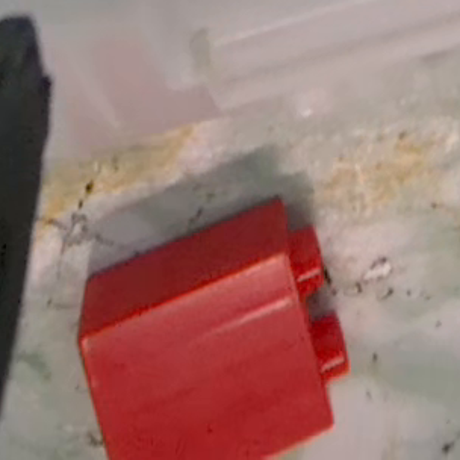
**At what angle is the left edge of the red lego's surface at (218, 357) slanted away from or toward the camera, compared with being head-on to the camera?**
2° toward

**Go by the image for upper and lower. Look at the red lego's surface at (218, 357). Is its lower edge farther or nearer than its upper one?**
farther

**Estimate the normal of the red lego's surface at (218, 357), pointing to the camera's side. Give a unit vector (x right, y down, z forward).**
[0.03, 0.51, -0.86]

